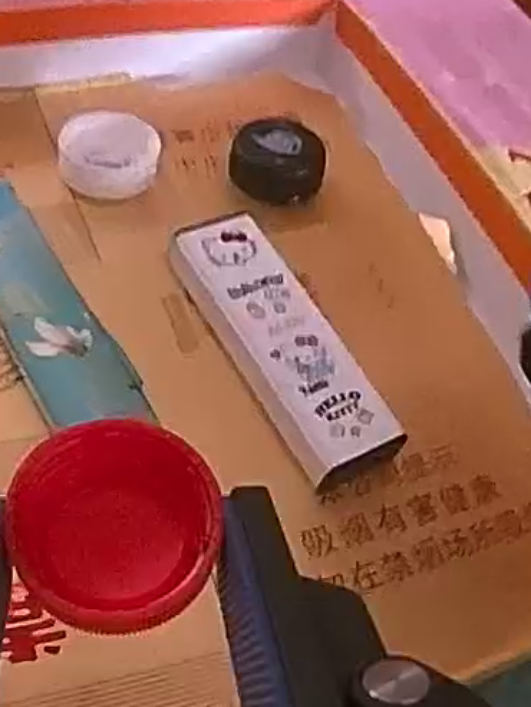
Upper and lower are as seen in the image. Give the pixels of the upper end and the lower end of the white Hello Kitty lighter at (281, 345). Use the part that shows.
(195, 219) and (366, 472)
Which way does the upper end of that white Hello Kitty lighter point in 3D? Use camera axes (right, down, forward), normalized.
x=-0.51, y=-0.77, z=0.38
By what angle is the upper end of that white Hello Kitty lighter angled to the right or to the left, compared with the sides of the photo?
34° left
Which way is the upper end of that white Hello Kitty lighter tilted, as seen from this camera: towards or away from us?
Away
